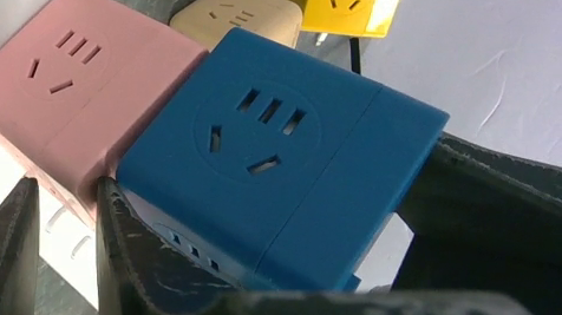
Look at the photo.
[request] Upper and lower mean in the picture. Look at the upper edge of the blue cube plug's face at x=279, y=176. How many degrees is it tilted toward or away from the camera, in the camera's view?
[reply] 25° away
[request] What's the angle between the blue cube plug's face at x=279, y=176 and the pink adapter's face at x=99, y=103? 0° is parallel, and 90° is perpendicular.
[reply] 2°
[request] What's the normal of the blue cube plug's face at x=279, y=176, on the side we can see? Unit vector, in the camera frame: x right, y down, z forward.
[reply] x=0.06, y=-0.45, z=-0.89
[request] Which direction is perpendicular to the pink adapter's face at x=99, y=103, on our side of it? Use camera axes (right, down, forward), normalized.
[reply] x=0.04, y=-0.43, z=-0.90
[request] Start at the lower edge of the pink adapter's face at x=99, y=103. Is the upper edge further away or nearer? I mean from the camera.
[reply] further away
